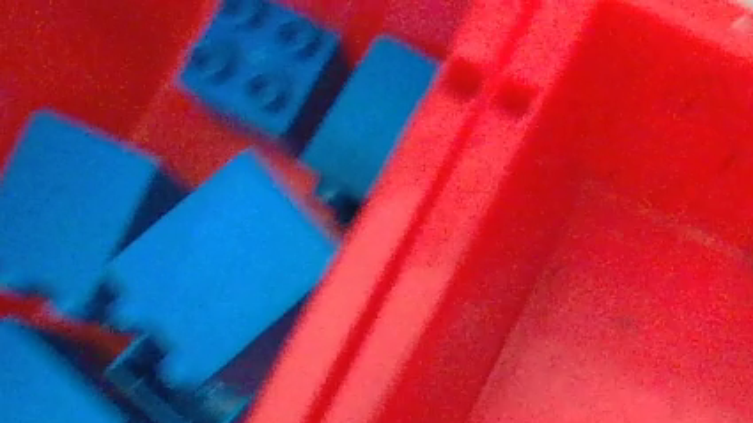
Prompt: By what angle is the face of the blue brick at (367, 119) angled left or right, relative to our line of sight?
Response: left by 17 degrees

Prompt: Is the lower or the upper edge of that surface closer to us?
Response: lower

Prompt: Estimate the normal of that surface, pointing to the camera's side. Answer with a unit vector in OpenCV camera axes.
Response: [-0.25, -0.35, -0.90]

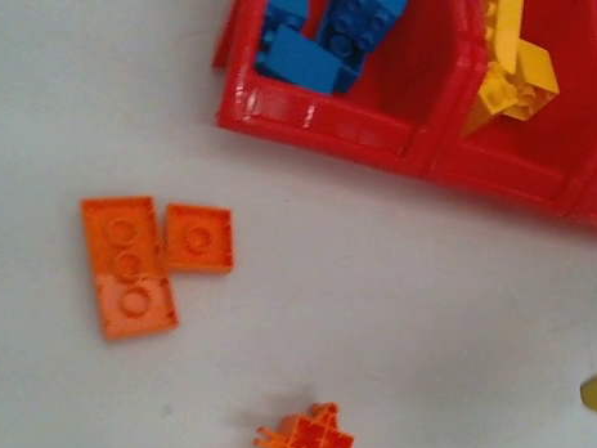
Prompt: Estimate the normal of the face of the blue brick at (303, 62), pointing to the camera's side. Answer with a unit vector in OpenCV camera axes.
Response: [0.38, -0.34, -0.86]

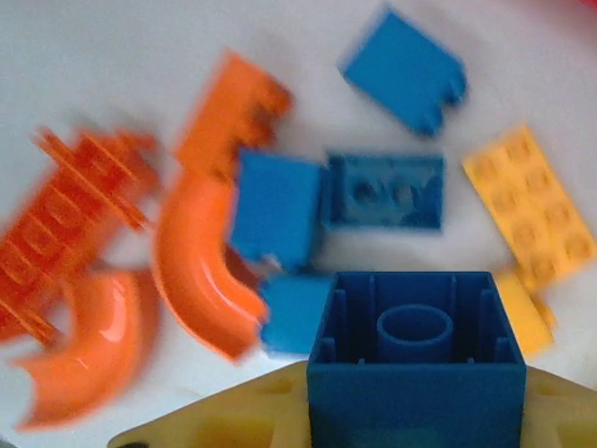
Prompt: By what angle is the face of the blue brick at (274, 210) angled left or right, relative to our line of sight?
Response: left by 19 degrees

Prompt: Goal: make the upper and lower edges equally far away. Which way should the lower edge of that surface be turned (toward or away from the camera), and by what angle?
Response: turn it toward the camera by 1 degree

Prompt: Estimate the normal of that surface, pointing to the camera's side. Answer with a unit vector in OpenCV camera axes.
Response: [-0.29, 0.04, -0.96]

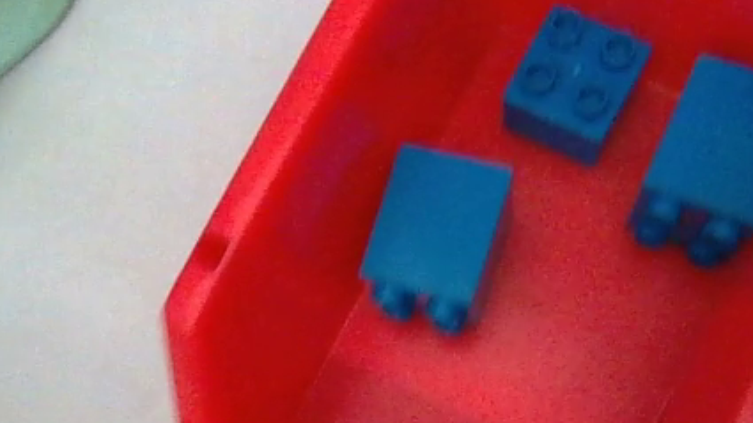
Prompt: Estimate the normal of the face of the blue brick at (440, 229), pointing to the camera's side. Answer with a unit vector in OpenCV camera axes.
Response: [-0.18, -0.35, -0.92]

